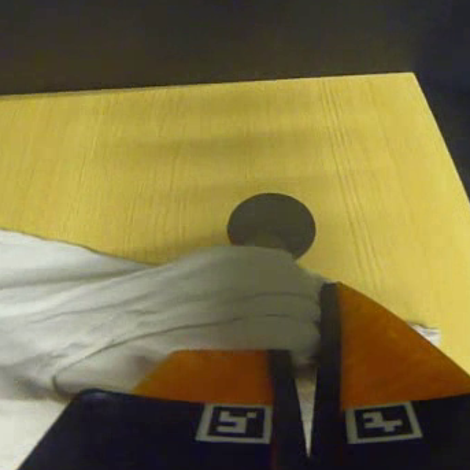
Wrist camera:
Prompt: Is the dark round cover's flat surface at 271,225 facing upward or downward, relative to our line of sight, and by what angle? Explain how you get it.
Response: Normal (right, down, forward): x=-0.07, y=-0.34, z=-0.94
Result: Upward by 21 degrees

